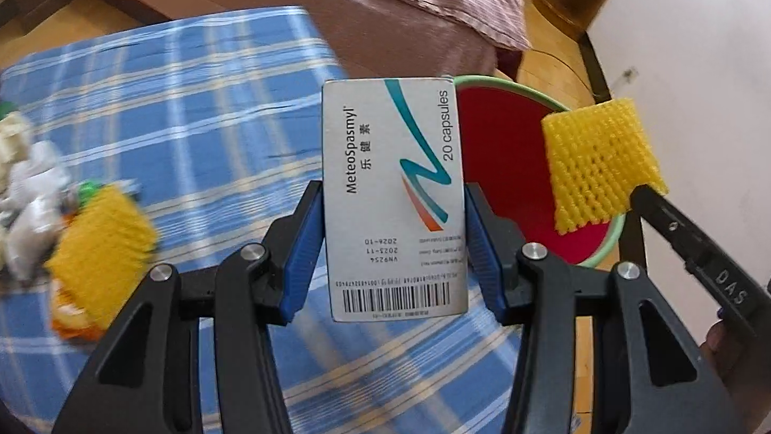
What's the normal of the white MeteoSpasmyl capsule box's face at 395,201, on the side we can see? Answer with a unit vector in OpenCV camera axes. (0.04, 0.07, -1.00)
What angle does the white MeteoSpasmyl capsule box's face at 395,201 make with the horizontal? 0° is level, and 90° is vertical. 32°.
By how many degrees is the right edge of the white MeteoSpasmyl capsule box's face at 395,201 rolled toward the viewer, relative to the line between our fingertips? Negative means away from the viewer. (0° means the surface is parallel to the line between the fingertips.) -4
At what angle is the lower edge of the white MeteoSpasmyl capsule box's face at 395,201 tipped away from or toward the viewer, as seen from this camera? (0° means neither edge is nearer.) Away from the viewer by 1°.
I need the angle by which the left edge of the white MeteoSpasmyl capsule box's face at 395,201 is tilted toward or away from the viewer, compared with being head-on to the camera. Toward the viewer by 4°.
